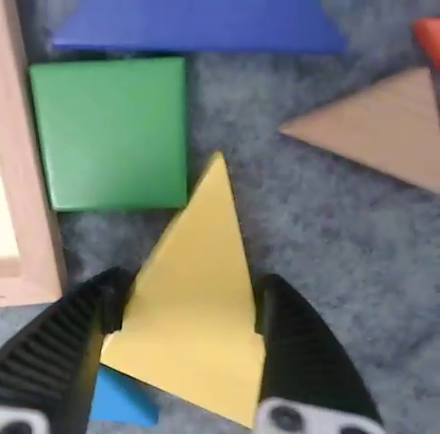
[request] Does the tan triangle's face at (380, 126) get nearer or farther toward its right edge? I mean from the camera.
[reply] Farther
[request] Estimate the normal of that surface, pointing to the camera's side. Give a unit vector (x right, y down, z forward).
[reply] (0.10, 0.29, -0.95)
